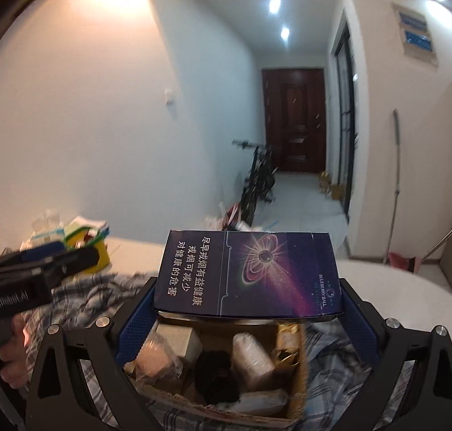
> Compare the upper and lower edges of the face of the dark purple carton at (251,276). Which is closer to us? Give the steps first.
Normal (right, down, forward): [-0.08, -0.64, -0.76]
Result: Lower.
